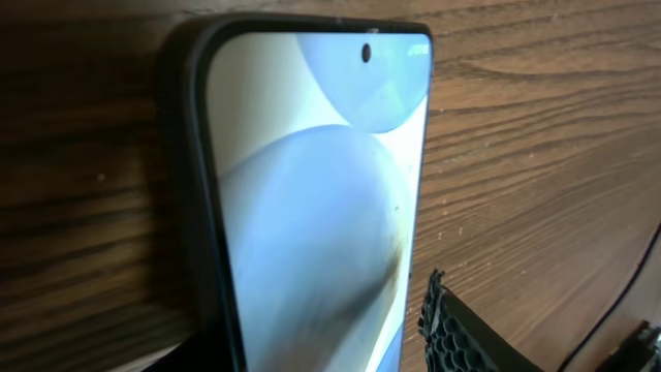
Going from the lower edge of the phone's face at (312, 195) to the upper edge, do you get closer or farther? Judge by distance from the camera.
Closer.
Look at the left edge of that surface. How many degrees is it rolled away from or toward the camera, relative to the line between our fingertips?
40° toward.
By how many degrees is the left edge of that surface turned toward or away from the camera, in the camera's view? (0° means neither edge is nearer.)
38° toward.
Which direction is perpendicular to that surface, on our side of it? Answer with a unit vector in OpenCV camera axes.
x=0.63, y=0.27, z=-0.72
